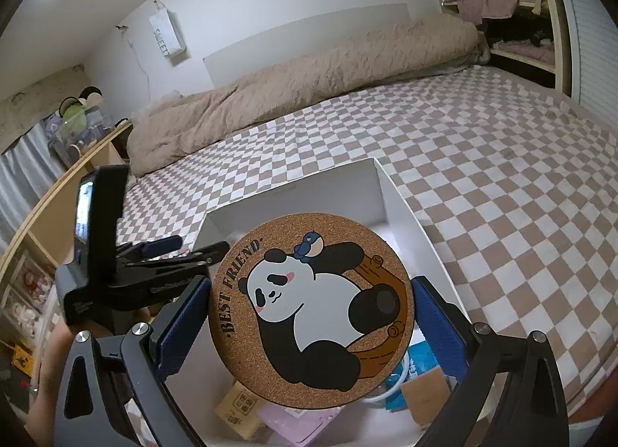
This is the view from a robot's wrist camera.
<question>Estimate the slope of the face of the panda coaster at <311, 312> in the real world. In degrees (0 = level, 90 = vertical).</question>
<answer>24 degrees</answer>
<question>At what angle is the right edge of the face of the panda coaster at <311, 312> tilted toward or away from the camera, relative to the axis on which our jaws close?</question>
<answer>toward by 2 degrees</answer>
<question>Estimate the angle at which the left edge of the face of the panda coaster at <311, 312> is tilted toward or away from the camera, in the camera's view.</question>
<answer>away by 1 degree</answer>
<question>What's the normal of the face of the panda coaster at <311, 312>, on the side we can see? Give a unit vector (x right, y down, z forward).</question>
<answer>[-0.03, -0.47, -0.88]</answer>
